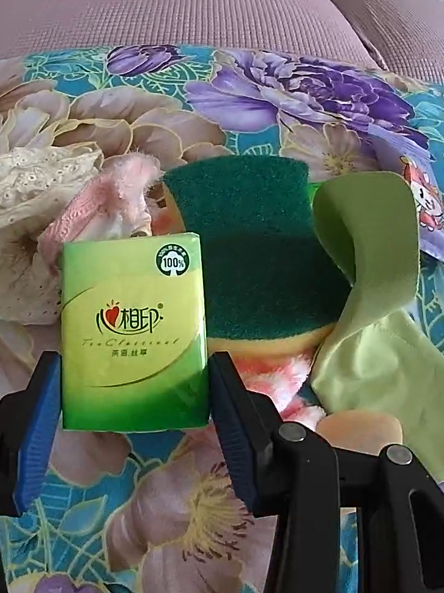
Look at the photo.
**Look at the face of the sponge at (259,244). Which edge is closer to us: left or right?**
left

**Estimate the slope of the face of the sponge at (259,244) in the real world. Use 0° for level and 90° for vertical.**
9°

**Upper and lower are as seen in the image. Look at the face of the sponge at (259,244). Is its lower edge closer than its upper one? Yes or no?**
yes

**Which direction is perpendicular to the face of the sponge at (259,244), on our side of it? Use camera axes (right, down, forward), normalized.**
x=0.09, y=-0.54, z=-0.83

